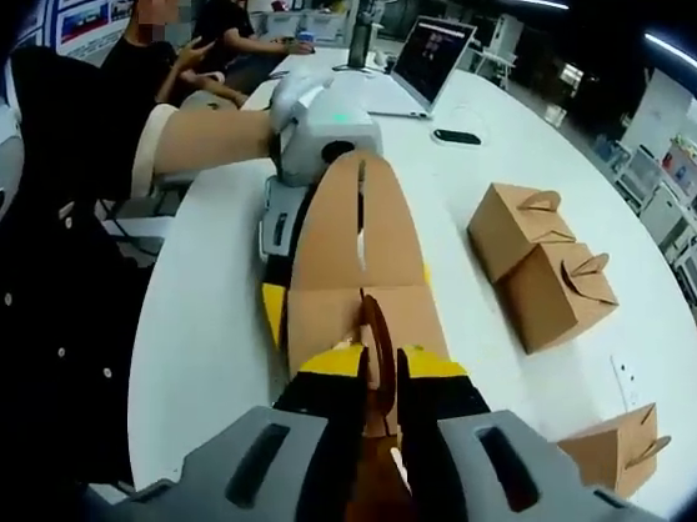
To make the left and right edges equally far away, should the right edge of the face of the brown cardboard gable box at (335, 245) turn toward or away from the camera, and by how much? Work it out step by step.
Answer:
Normal (right, down, forward): (0.15, 0.23, -0.96)
Result: Turn it 6° toward the camera.
